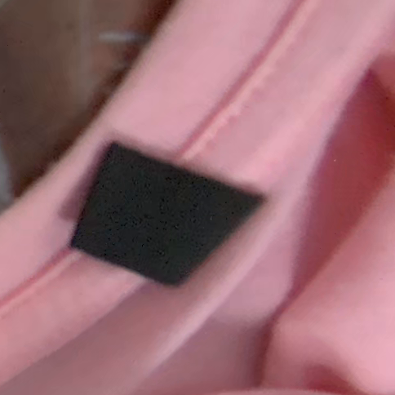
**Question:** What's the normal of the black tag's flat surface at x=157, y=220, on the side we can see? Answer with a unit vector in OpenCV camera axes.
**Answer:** (0.62, 0.27, -0.73)

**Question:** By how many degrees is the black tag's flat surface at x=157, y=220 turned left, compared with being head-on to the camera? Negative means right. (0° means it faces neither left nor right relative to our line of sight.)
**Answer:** -38

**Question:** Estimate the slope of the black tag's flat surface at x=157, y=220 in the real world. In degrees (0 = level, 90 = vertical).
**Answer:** 6°

